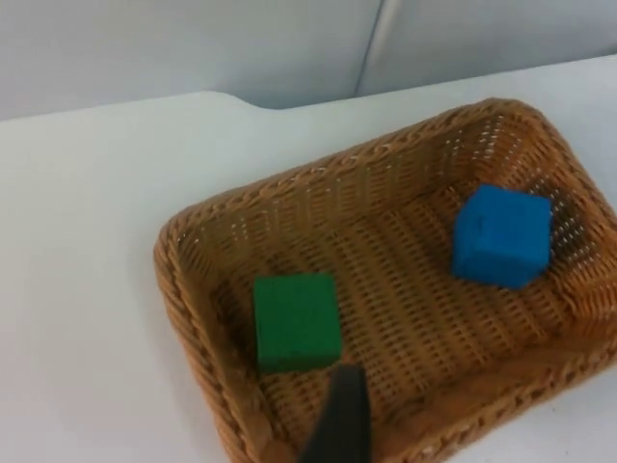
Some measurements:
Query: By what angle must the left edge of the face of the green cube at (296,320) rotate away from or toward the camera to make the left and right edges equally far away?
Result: turn it 6° away from the camera
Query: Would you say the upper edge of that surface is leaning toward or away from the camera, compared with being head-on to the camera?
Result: away from the camera
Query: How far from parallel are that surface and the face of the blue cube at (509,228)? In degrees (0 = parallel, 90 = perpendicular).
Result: 1°
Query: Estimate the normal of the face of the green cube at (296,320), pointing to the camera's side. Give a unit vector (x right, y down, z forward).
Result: (0.11, -0.41, -0.90)
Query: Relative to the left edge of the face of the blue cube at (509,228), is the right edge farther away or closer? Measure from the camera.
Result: farther away
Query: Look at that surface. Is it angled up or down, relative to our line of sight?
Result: up
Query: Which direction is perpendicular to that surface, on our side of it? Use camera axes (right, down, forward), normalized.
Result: (0.10, -0.41, -0.91)
